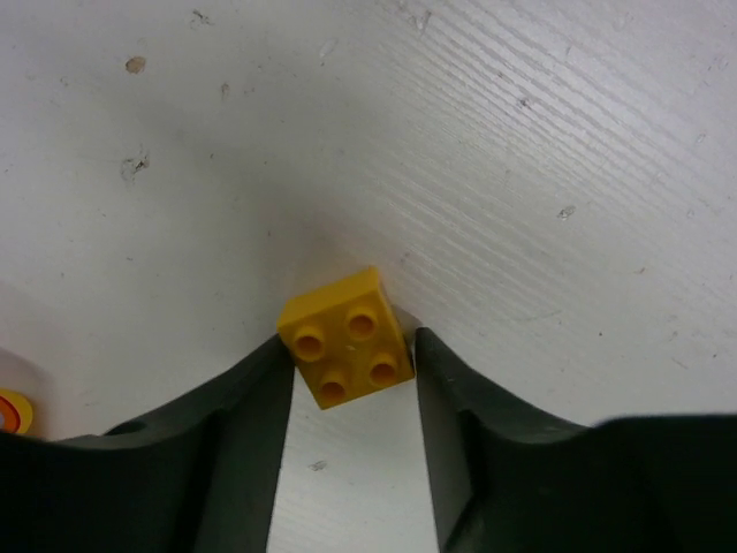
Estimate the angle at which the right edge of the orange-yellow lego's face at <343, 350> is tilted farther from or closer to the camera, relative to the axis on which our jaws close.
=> 1° farther.
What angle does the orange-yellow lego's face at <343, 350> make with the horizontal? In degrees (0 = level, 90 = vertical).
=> 0°.
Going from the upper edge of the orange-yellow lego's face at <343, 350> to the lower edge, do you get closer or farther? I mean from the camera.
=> Farther.
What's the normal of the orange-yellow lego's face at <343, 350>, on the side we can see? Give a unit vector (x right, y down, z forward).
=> [0.00, 0.35, -0.94]
